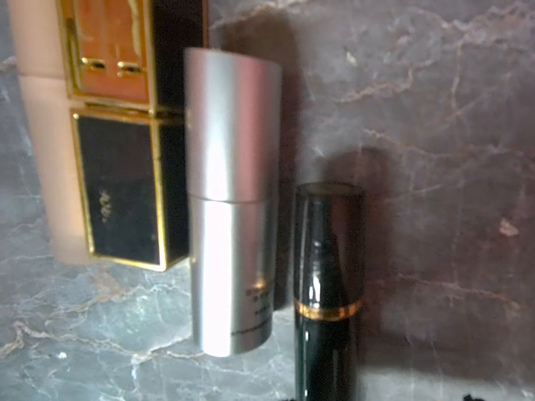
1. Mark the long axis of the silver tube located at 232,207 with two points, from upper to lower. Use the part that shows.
236,54 and 229,356
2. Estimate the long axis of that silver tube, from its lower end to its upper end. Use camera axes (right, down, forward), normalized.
[0.06, -0.96, -0.26]
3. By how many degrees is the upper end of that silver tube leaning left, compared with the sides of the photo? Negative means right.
-1
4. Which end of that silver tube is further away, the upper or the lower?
lower
